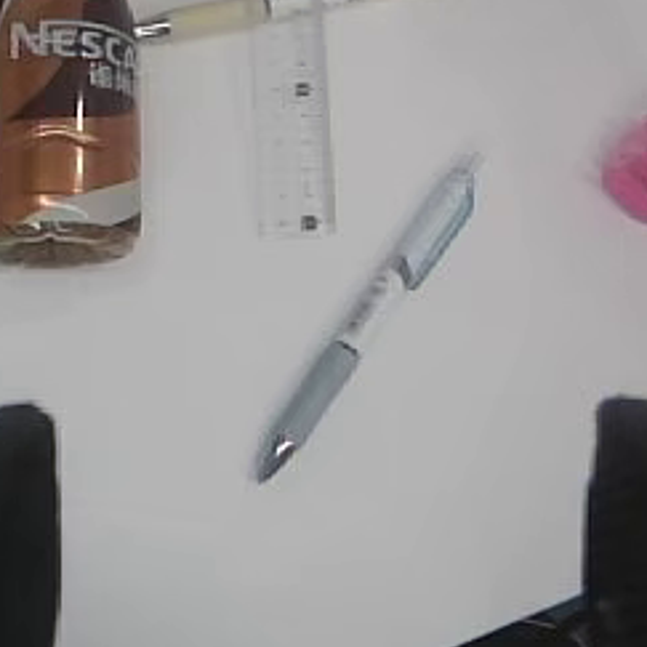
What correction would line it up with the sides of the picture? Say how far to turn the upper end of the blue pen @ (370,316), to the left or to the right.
Turn it 36 degrees left.
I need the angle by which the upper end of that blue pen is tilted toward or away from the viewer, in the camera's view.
19 degrees away.
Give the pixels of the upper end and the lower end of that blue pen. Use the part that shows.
(483,159) and (255,478)
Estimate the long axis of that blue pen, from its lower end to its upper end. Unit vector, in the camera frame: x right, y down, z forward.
x=0.57, y=-0.77, z=0.30
